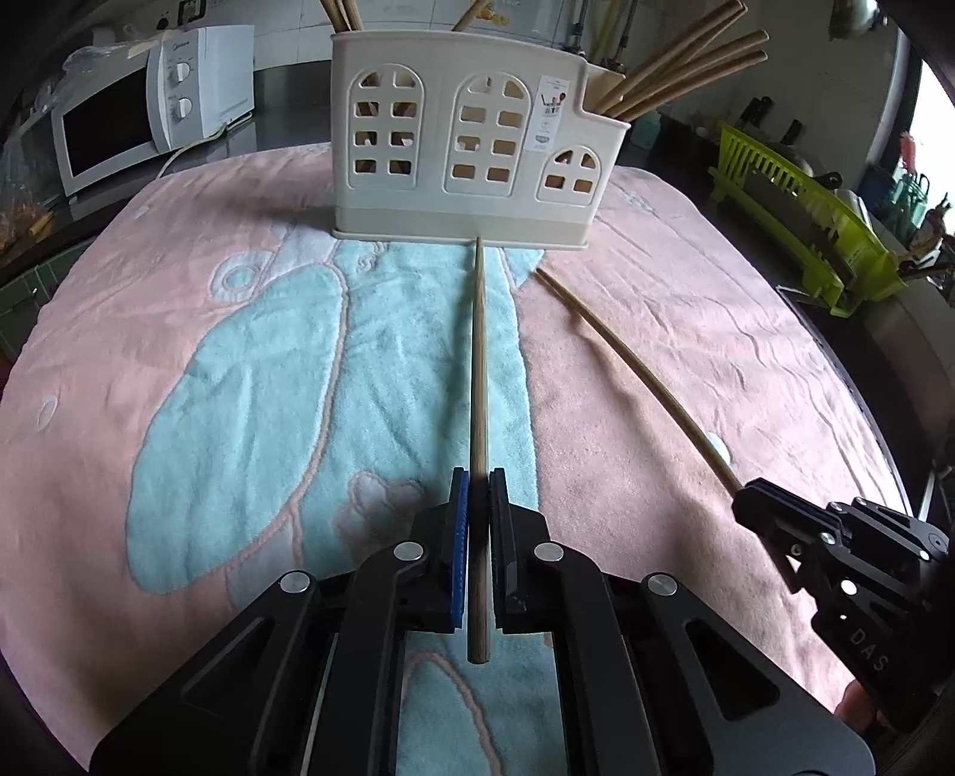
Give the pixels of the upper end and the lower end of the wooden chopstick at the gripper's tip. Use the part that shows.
(x=478, y=236) and (x=478, y=664)
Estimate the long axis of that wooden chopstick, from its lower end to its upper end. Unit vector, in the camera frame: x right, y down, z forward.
(0.00, -0.75, 0.66)
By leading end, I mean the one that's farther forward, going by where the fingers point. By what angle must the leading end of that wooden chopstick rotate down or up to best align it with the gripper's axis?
Turn it down by 33°.
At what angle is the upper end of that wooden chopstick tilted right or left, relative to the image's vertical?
0°.
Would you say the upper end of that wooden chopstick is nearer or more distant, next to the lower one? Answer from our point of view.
More distant.
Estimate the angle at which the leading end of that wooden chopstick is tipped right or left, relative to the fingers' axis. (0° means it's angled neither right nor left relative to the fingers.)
0°.
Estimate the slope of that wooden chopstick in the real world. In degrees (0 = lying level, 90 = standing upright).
5°.
